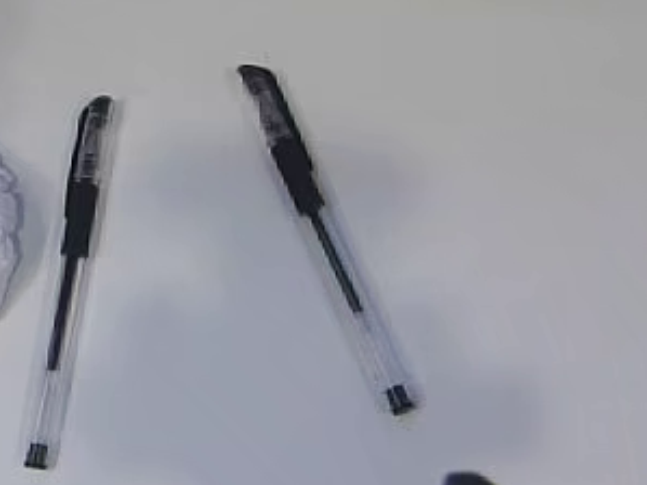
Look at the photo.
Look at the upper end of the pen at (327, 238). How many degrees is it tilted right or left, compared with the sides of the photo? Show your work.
Ends: upper (251, 62); lower (404, 414)
Result: 24 degrees left

